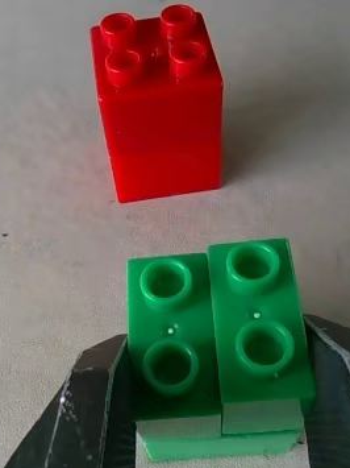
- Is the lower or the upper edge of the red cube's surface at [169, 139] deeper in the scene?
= the lower edge
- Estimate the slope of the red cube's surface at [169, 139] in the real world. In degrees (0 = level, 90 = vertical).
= 89 degrees
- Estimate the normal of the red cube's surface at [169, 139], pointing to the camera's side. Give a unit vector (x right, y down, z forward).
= (0.10, 0.78, -0.62)
